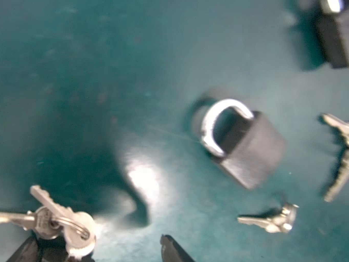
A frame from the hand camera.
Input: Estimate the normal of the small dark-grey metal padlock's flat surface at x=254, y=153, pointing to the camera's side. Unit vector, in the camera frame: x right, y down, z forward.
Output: x=0.53, y=0.20, z=-0.83
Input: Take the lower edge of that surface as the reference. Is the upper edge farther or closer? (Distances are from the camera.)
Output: closer
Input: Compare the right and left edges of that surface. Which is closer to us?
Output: left
